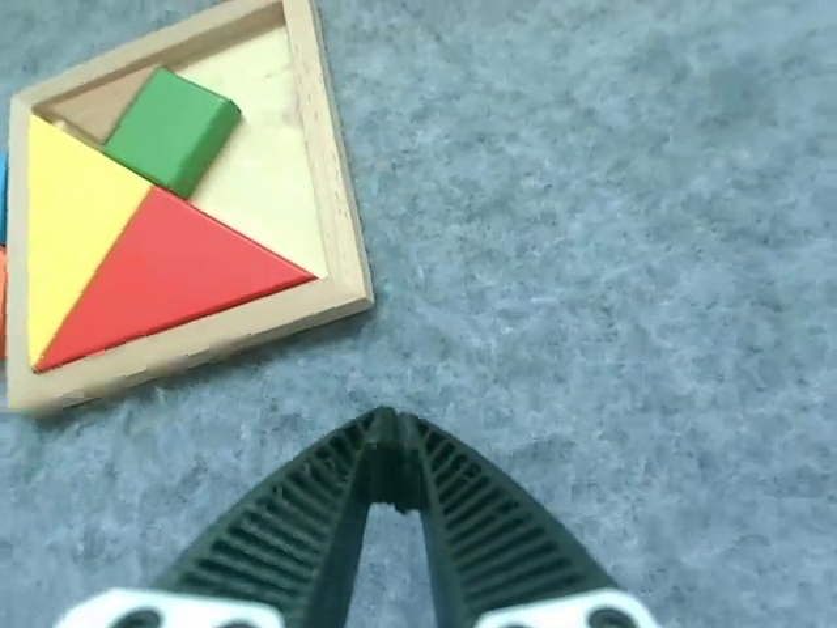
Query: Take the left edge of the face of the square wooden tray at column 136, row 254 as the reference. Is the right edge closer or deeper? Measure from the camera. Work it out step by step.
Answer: Normal (right, down, forward): x=-0.28, y=-0.28, z=-0.92
Result: Closer.
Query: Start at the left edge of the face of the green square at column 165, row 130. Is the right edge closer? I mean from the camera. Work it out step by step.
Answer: Normal (right, down, forward): x=-0.26, y=-0.27, z=-0.93
Result: Yes.
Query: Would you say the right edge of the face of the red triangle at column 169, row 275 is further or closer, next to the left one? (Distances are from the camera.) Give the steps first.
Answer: Normal (right, down, forward): x=-0.28, y=-0.27, z=-0.92
Result: Closer.
